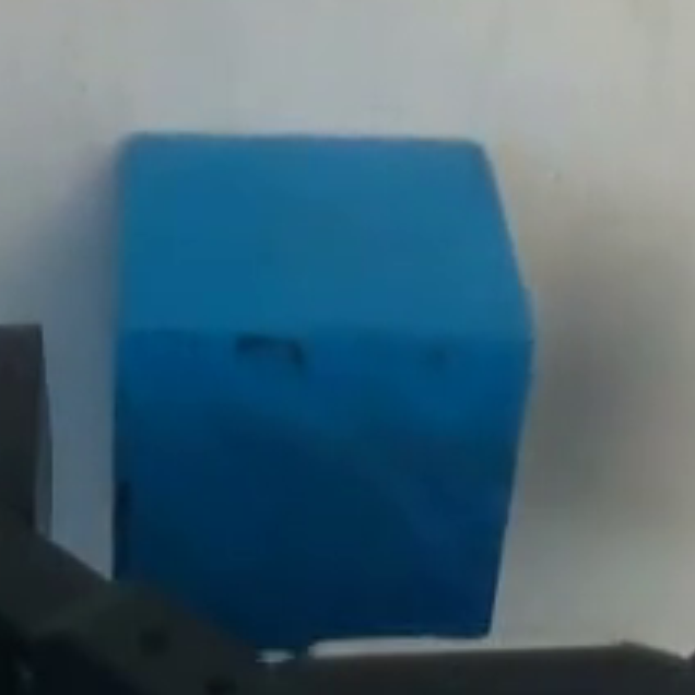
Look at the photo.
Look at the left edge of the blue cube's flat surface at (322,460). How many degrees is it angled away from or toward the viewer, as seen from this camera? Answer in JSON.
{"direction": "toward", "degrees": 4}
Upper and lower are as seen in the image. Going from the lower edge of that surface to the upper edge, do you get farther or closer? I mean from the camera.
Closer.
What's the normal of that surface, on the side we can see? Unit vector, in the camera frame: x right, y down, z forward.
[0.06, 0.49, -0.87]
